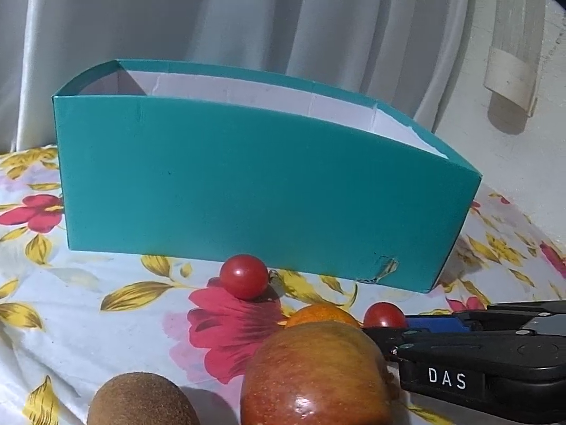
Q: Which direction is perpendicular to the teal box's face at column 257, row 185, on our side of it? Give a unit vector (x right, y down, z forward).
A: x=0.15, y=0.48, z=-0.86
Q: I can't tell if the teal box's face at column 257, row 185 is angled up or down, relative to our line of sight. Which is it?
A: down
